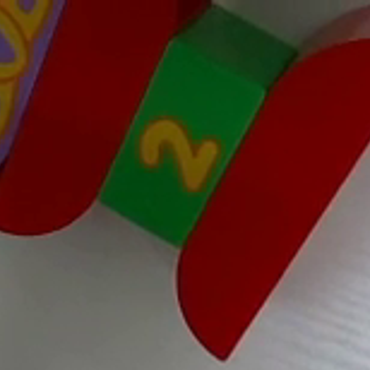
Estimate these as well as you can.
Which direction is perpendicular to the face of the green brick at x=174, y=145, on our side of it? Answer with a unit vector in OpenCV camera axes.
[-0.24, 0.29, -0.93]
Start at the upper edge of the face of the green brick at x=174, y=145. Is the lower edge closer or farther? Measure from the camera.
farther
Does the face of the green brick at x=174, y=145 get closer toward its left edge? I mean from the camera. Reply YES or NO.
NO
